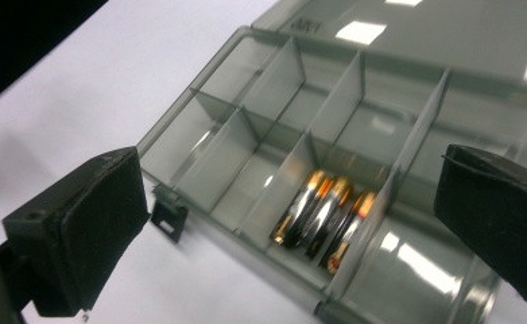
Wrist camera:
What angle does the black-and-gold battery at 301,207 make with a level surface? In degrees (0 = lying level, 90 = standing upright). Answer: 1°
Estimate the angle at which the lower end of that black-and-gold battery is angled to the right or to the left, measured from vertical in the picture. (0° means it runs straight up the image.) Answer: 33° to the left
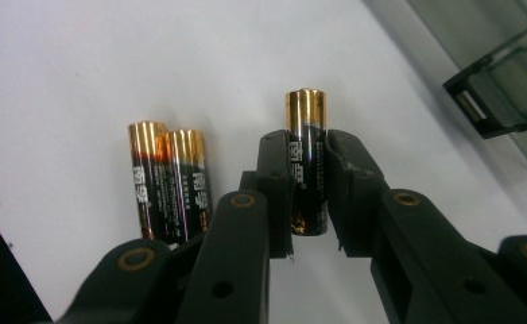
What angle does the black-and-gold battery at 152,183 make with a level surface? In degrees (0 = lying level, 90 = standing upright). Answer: 0°
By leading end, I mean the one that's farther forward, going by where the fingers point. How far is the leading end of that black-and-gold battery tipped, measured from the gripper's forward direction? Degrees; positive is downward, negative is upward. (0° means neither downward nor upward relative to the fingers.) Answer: -70
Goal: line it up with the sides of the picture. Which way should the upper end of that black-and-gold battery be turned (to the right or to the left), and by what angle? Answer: turn it 6° to the right
